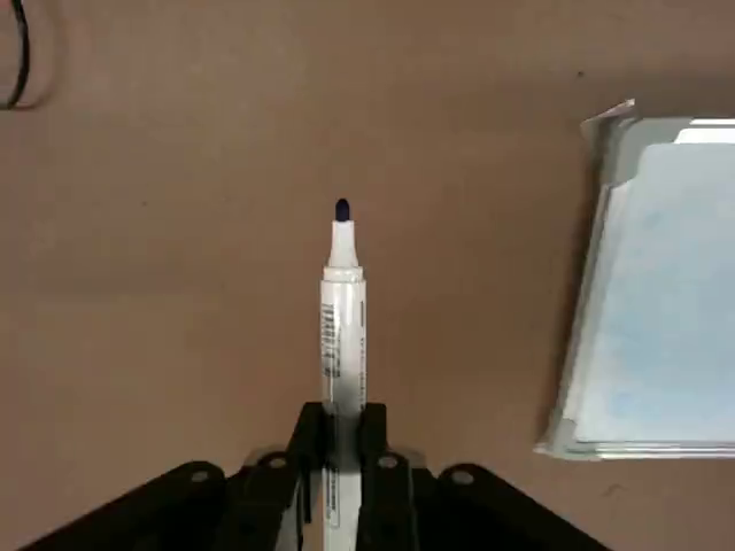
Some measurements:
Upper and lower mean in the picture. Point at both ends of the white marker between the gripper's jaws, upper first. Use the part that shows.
(x=342, y=199) and (x=344, y=550)
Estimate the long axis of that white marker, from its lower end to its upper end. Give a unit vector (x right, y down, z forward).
(0.00, -1.00, 0.01)
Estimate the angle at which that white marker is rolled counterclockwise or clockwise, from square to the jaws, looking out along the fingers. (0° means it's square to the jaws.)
0 degrees
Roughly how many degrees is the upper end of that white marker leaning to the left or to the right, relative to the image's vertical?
0 degrees
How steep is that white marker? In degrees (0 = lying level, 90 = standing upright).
22 degrees
